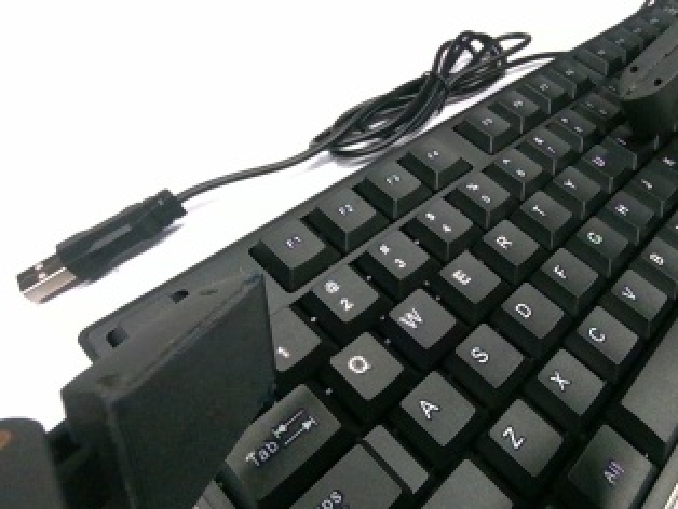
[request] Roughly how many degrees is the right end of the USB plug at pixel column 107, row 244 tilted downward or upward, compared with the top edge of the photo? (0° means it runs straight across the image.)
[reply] 32° up
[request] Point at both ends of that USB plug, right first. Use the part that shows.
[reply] column 176, row 200 and column 25, row 294
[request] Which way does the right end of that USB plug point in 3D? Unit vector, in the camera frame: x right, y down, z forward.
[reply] (0.75, -0.61, 0.25)
